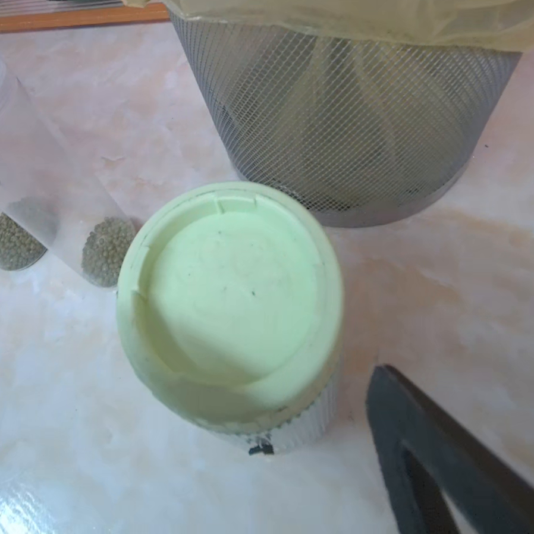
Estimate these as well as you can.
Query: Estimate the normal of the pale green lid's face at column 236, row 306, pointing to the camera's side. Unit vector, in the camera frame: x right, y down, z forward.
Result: (-0.09, -0.35, -0.93)
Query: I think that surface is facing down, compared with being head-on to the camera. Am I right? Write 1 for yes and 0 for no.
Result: 0
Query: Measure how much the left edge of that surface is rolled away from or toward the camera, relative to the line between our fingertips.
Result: 17 degrees away.
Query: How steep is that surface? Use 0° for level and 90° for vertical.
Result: 3 degrees.
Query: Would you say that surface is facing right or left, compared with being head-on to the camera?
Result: Left.
